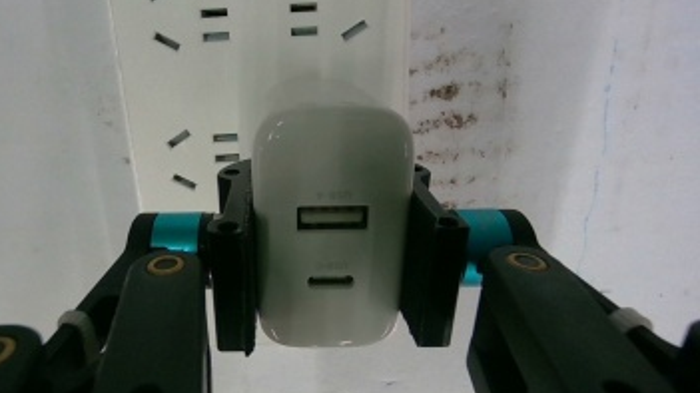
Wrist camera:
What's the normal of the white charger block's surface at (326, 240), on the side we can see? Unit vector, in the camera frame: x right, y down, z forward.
(0.19, 0.29, -0.94)

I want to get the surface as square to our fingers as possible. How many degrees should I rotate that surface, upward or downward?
Turn it downward by 1°.

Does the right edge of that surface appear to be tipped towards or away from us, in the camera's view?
Away from us.

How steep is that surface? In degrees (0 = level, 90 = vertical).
2°.

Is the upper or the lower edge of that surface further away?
The lower edge.

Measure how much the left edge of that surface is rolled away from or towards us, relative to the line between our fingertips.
Towards us by 2°.

